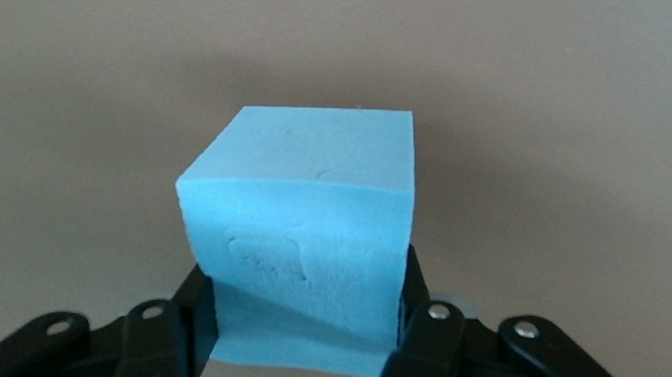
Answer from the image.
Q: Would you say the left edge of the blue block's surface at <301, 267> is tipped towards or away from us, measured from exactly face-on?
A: Away
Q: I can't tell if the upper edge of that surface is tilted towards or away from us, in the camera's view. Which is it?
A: Towards
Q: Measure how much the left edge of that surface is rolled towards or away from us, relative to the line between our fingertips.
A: Away by 5 degrees
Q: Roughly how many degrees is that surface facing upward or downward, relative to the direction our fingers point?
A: Down by 15 degrees
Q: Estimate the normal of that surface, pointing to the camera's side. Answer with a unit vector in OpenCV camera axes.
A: (-0.09, 0.52, -0.85)
